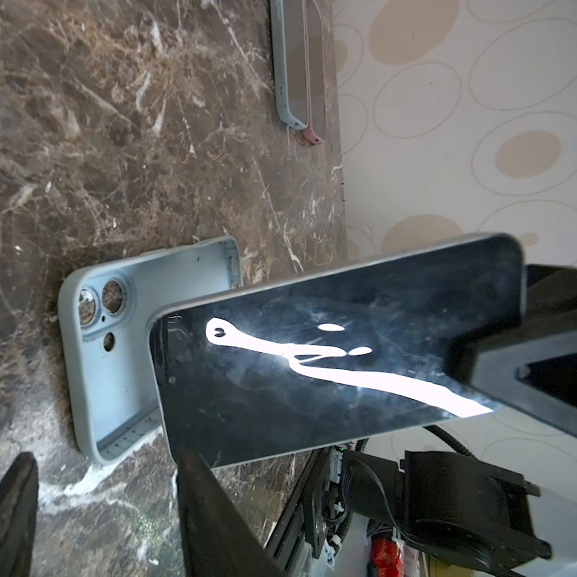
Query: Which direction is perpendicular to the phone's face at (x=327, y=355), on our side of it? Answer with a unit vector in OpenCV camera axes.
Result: [0.48, 0.21, -0.85]
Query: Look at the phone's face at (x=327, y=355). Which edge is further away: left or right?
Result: Right
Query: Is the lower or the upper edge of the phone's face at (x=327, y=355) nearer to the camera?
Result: Upper
